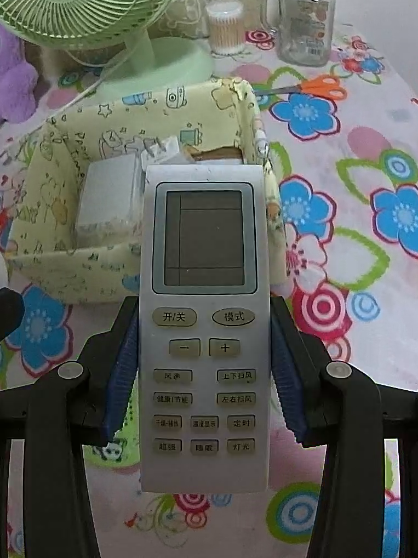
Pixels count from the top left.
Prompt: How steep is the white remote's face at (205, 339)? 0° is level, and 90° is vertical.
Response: 15°.

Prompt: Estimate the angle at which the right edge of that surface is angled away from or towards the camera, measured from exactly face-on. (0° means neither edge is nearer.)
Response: 1° towards.

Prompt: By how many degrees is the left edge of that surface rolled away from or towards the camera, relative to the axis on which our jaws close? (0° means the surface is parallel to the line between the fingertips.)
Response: 1° away.

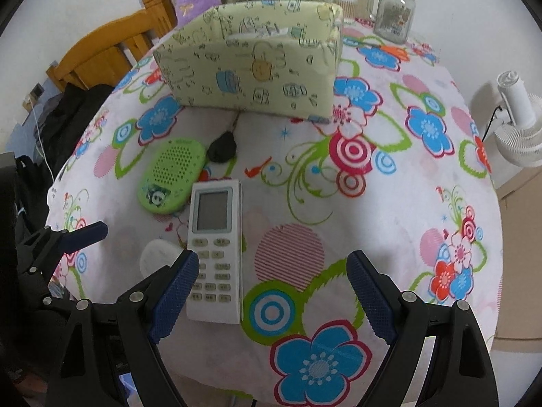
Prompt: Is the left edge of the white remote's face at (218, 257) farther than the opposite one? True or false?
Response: True.

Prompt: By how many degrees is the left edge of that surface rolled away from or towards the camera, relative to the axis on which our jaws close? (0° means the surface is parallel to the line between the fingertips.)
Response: 5° away.

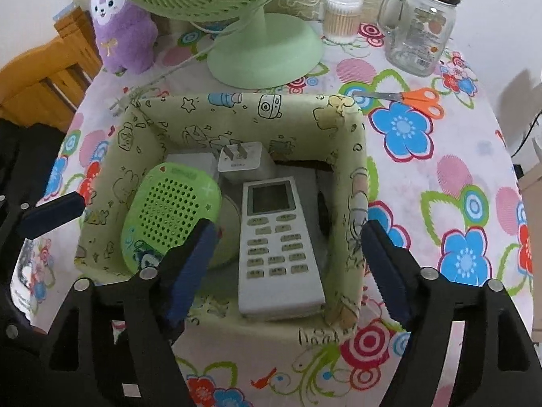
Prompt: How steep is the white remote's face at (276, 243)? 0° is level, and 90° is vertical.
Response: 34°.

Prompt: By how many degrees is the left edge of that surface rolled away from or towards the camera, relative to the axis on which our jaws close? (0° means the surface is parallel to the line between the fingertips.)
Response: 6° away.

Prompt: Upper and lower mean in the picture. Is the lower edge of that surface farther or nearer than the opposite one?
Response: Nearer.

